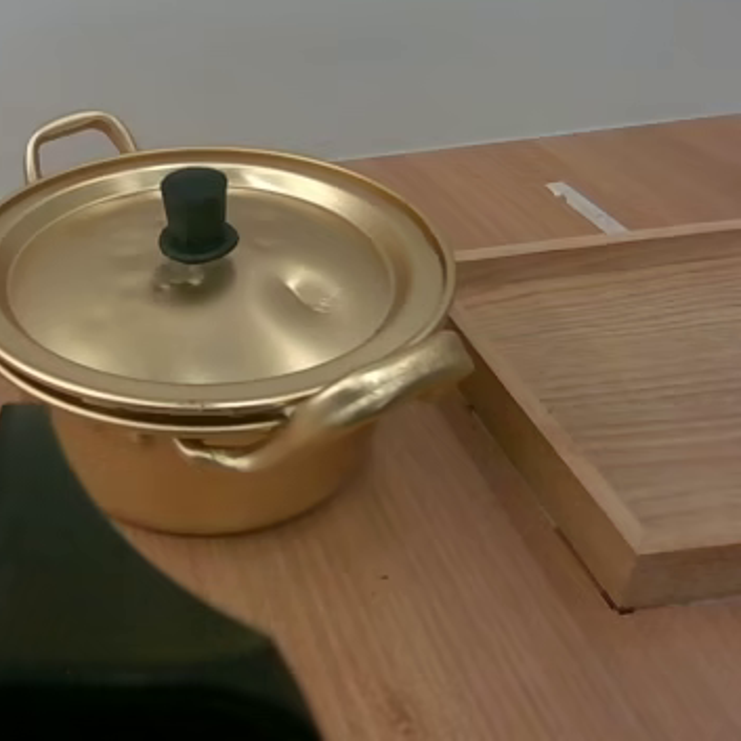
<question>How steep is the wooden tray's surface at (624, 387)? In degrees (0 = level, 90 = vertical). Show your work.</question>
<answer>Normal (right, down, forward): (0.10, -0.77, -0.63)
Up: (0.10, -0.77, -0.63)
Result: 0°</answer>
